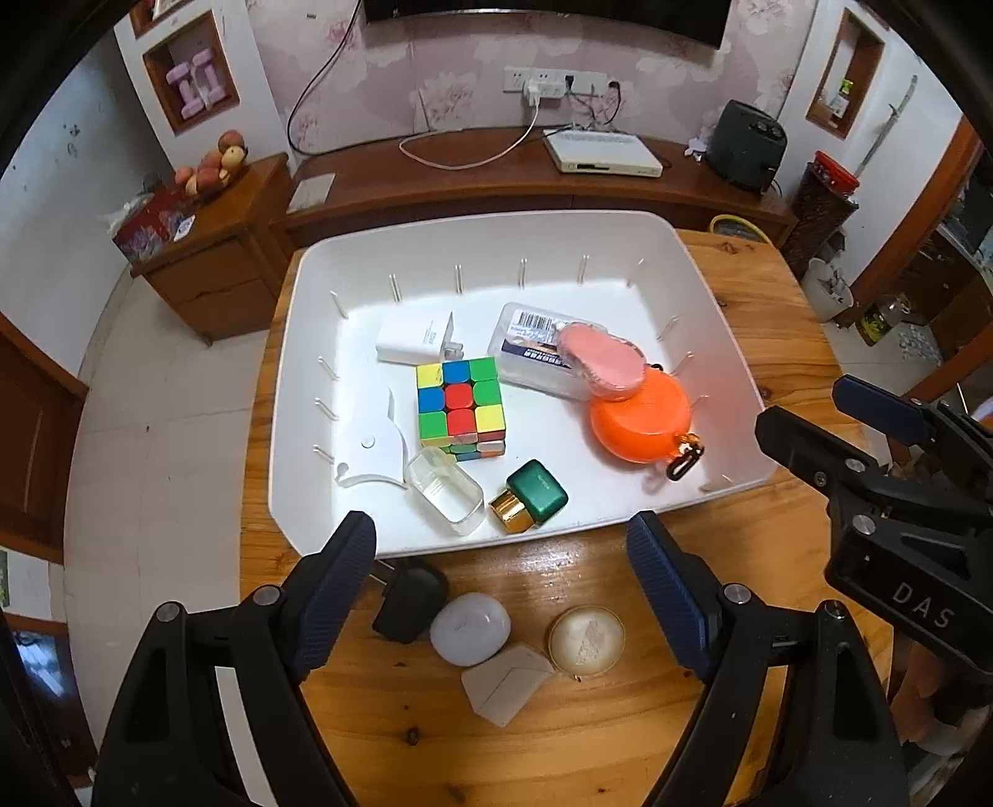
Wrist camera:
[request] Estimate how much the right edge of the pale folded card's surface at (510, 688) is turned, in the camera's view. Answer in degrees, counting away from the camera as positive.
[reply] -3
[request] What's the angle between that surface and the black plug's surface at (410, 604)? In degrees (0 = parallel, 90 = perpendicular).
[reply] 9°
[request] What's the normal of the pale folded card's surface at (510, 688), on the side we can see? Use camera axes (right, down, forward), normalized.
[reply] (-0.09, -0.44, -0.89)
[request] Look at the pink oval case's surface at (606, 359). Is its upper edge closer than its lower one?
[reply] No
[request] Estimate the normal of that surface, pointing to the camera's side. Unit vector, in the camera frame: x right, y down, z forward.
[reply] (-0.06, -0.48, -0.88)
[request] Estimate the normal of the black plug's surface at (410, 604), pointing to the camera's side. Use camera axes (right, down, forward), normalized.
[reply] (0.04, -0.38, -0.93)
